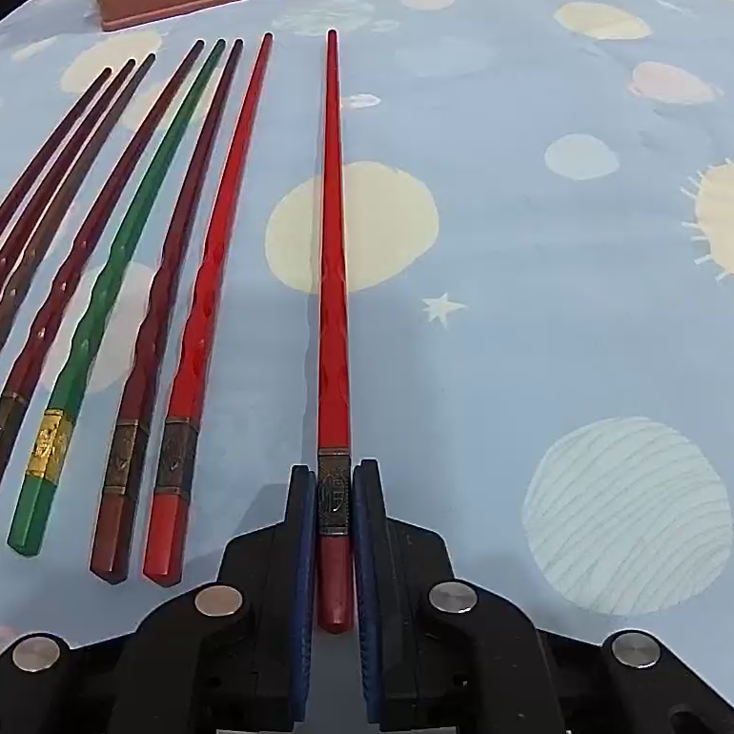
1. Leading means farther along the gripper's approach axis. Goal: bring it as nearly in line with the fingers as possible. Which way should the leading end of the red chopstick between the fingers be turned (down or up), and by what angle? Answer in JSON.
{"turn": "down", "degrees": 38}
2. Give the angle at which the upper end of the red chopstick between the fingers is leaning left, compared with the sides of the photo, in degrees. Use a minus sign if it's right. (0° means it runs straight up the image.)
0
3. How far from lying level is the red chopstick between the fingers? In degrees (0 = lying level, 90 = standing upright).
2°
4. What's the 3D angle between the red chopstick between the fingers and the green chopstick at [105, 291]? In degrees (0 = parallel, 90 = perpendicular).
7°
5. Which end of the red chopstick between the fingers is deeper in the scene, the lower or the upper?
The upper end
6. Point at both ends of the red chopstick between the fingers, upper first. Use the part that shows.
[332, 30] and [335, 633]
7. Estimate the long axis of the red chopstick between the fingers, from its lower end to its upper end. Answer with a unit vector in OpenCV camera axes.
x=-0.04, y=-0.83, z=0.56
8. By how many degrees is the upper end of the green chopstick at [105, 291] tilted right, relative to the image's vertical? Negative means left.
21
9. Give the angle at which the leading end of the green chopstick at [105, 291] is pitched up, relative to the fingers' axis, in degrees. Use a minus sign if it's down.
41
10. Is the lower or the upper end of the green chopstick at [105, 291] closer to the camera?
The lower end
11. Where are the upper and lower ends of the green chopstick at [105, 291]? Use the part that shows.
[223, 40] and [21, 554]
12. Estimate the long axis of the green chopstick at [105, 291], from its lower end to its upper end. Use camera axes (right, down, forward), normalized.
x=0.07, y=-0.85, z=0.52
